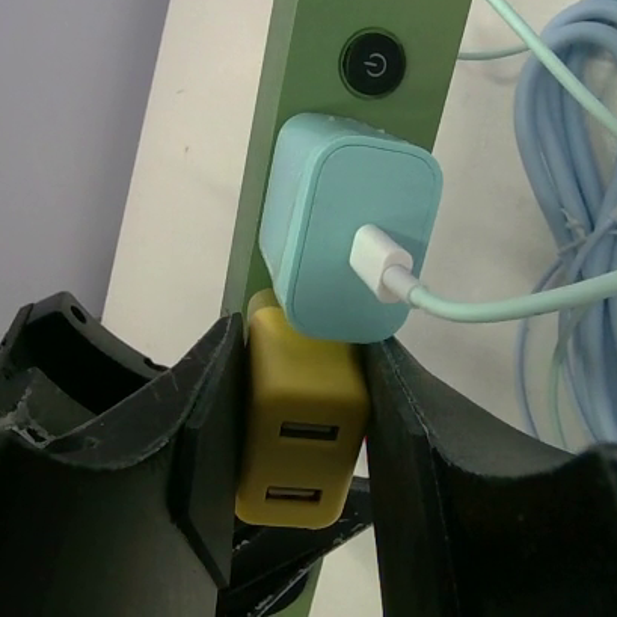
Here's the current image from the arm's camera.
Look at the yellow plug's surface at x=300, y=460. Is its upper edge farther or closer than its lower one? Closer.
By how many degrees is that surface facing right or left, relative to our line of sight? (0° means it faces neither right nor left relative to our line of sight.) 3° right.
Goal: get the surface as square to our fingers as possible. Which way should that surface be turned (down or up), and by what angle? Turn it 28° down.
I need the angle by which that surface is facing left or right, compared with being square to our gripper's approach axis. 3° right.
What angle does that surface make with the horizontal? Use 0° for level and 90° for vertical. 54°.
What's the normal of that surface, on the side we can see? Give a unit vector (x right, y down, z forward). [0.05, 0.44, -0.90]
